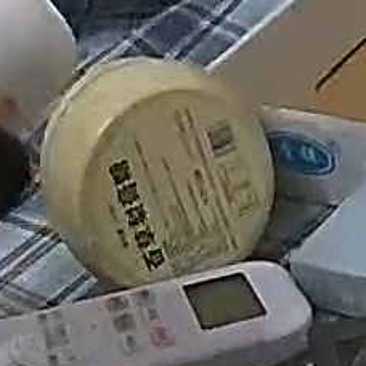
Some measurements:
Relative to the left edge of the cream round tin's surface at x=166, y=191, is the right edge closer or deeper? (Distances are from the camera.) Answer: Deeper.
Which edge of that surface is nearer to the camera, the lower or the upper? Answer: Upper.
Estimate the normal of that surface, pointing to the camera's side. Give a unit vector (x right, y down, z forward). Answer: x=0.35, y=0.25, z=-0.90
